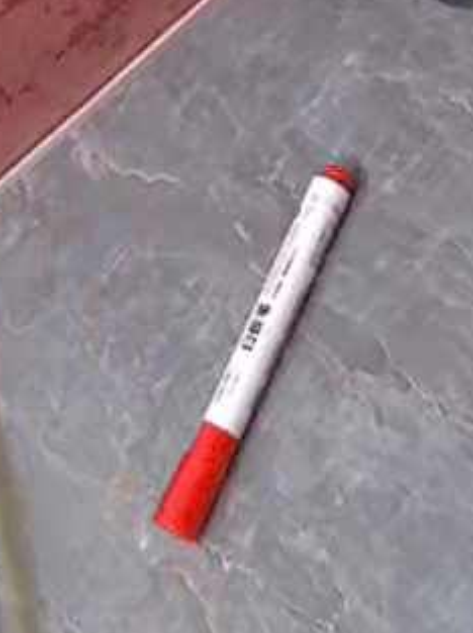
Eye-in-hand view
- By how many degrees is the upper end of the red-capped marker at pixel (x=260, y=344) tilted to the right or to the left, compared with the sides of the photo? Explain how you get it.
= Ends: upper (x=342, y=165); lower (x=173, y=535)
Result: Right by 24°
